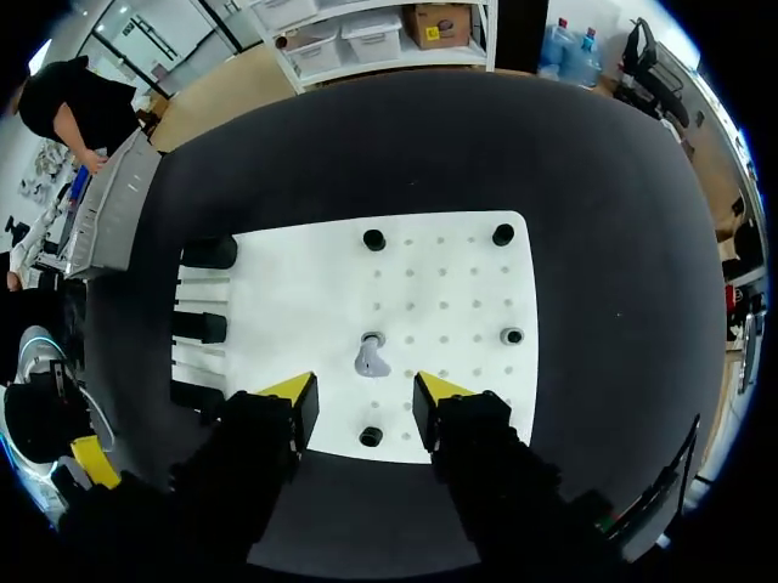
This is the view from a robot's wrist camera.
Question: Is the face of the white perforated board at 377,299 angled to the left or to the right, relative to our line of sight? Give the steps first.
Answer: Normal (right, down, forward): [-0.17, -0.16, -0.97]
Result: Left

